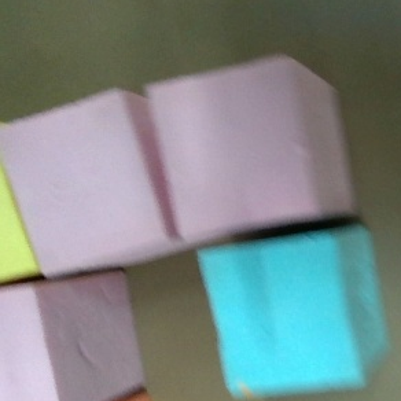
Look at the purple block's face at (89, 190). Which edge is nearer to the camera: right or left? The right edge.
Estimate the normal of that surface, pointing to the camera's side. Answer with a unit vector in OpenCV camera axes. [-0.50, 0.00, -0.87]
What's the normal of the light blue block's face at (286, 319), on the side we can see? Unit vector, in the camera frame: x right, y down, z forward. [-0.47, 0.00, -0.88]
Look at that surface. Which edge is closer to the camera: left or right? The right edge.
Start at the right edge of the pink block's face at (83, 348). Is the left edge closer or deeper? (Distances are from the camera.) Closer.
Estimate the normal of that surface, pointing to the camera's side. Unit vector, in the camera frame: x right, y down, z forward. [0.87, -0.14, -0.47]
